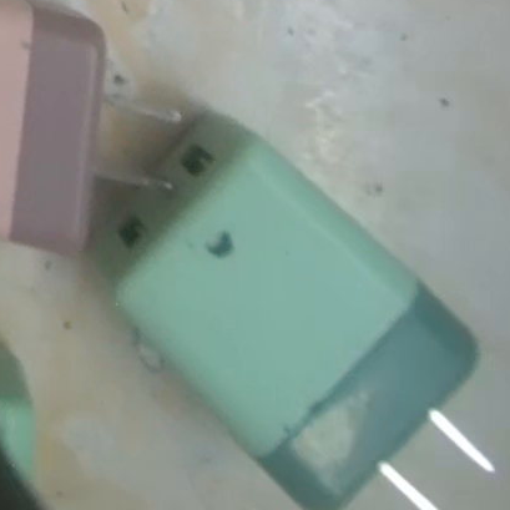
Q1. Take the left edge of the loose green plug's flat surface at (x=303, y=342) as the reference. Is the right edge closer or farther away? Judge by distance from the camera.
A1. farther away

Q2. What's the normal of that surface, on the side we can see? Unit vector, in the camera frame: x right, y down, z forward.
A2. (0.25, 0.25, -0.93)

